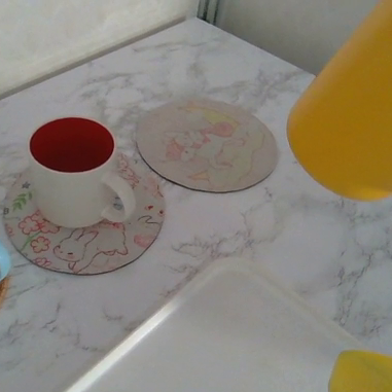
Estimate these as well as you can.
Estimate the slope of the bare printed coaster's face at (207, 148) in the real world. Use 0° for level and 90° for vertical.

0°

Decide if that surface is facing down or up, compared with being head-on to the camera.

up

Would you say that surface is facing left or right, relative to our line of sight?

right

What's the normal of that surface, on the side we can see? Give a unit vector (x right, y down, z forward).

x=0.17, y=-0.69, z=-0.70

